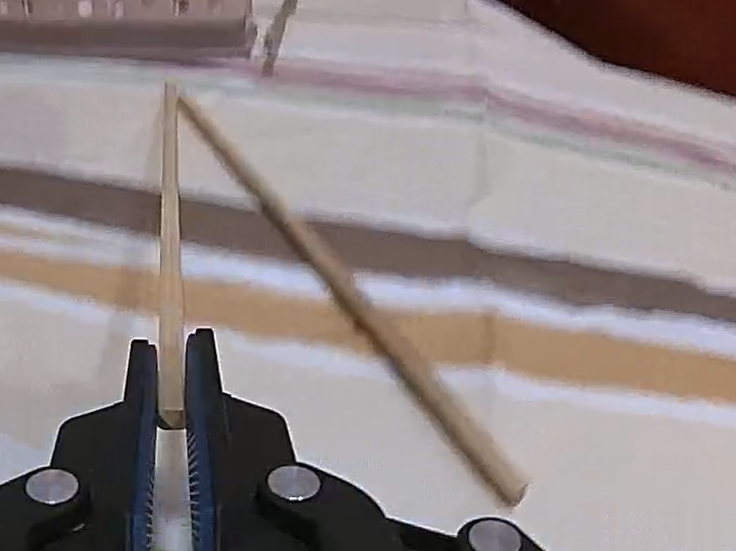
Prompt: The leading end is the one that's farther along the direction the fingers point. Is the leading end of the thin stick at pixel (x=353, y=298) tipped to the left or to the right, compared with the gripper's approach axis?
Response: Left.

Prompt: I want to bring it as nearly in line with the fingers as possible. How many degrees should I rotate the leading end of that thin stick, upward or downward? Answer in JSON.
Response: {"turn": "down", "degrees": 19}

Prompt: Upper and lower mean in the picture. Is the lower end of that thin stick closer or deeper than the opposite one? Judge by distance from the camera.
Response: Closer.

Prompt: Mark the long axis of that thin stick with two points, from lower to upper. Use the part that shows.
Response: (x=519, y=500) and (x=177, y=98)

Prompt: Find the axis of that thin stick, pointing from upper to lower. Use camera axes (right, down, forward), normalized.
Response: (0.56, 0.60, -0.57)

